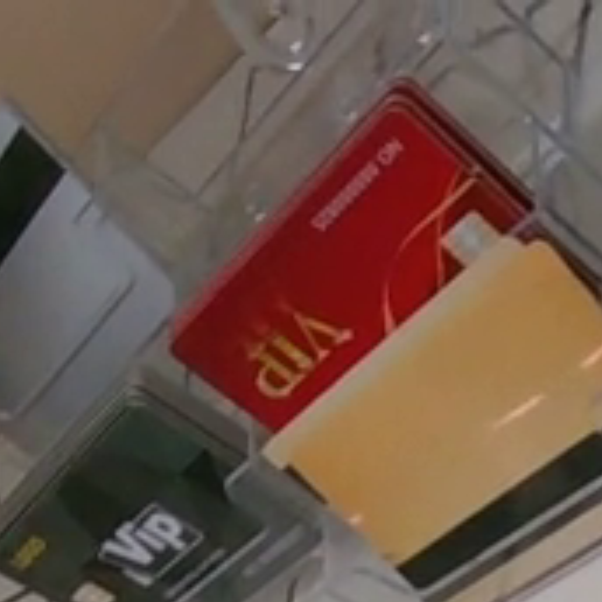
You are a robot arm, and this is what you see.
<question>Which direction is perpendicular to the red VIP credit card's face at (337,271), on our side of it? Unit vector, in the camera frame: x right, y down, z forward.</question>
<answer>(-0.34, 0.56, -0.76)</answer>
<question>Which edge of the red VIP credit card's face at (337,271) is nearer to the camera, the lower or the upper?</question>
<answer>upper</answer>
